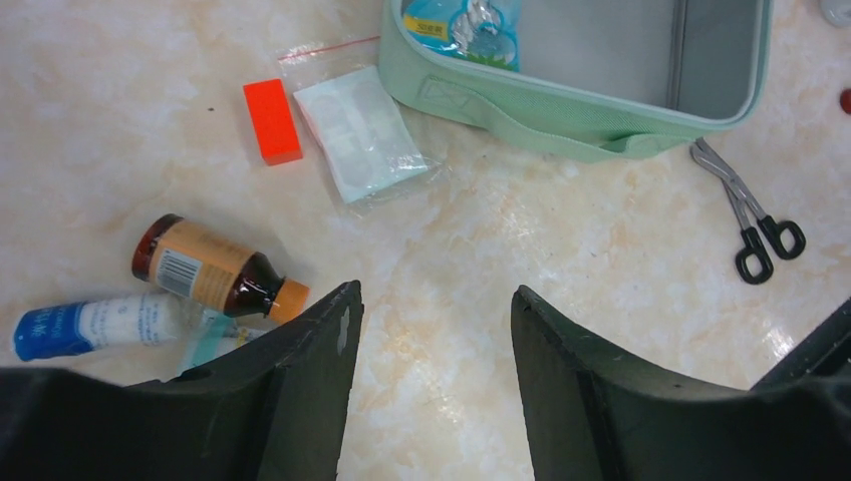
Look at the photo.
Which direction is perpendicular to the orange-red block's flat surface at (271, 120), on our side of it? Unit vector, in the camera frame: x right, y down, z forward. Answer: (0.18, -0.05, -0.98)
